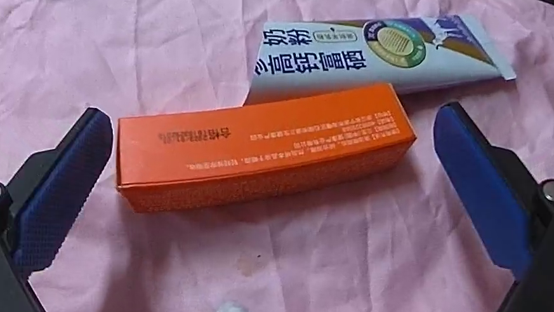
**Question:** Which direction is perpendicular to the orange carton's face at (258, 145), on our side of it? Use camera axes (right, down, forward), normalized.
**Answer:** (0.11, -0.39, -0.91)

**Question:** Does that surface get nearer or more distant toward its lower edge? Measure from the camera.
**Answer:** Nearer.

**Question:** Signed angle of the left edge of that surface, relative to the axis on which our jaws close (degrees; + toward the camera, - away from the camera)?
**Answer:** 5

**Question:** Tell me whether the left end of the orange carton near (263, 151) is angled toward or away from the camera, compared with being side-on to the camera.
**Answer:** Toward.

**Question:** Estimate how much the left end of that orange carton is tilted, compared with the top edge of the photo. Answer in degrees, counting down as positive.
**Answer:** 11

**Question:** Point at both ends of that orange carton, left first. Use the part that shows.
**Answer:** (113, 172) and (411, 116)

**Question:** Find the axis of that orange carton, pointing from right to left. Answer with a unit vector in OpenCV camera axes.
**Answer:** (-0.96, 0.20, -0.19)

